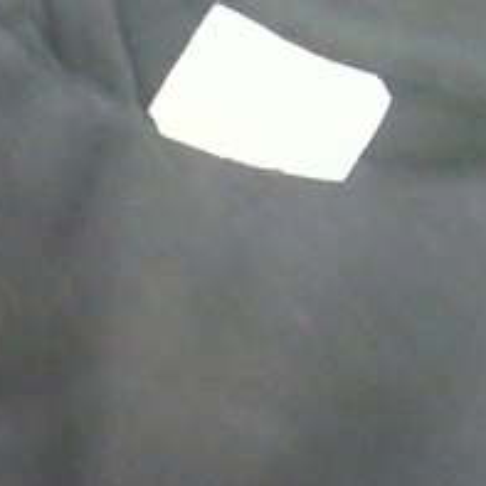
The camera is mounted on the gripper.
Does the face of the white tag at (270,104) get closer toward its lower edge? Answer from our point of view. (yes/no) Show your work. Normal (right, down, forward): [-0.05, -0.27, -0.96]
Result: Yes.
